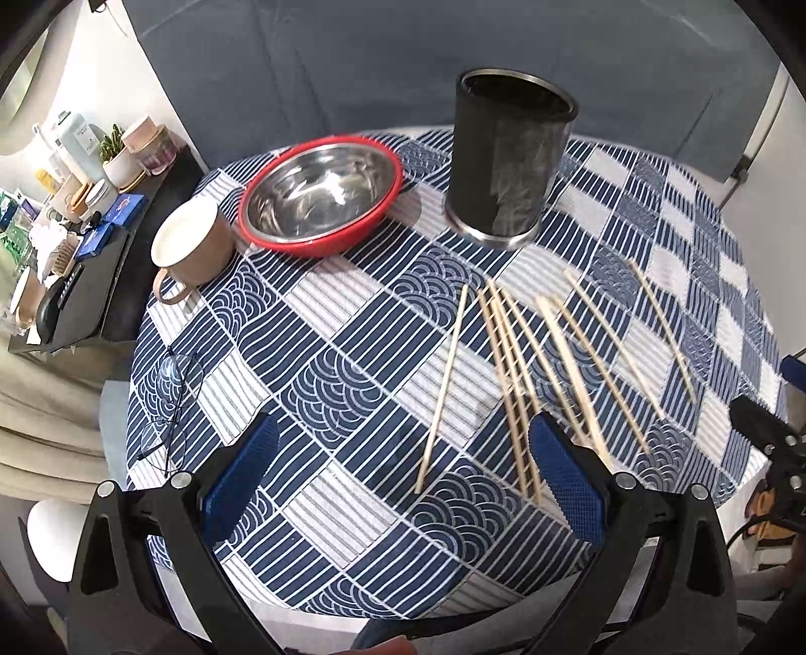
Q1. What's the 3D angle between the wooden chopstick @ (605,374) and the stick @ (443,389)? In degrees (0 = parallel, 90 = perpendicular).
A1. 42°

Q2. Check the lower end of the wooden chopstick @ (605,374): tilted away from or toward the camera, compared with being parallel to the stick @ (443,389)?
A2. away

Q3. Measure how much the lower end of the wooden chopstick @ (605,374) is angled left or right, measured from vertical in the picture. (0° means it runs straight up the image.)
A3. 31° right

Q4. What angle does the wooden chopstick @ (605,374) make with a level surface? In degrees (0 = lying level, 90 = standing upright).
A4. 0°

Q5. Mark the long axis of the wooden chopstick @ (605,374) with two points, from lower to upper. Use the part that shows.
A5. (648,455) and (554,296)

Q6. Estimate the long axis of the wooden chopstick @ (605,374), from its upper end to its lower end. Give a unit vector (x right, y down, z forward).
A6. x=0.46, y=0.81, z=-0.38

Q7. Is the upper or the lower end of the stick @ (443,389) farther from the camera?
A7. upper

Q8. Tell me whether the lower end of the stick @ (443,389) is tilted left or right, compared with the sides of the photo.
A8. left

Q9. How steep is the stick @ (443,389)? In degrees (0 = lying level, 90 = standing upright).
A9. 0°

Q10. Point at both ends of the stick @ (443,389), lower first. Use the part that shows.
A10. (416,493) and (466,284)

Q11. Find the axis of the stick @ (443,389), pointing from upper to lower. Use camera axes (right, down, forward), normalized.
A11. x=-0.26, y=0.89, z=-0.37

